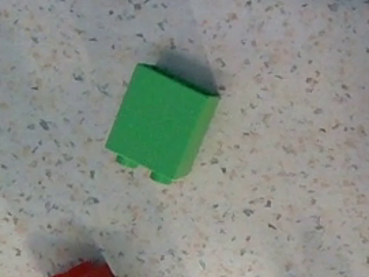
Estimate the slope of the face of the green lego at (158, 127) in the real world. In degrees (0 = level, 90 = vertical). 1°
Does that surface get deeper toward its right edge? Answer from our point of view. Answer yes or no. no
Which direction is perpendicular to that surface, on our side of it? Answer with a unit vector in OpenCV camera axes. [-0.38, 0.06, -0.92]
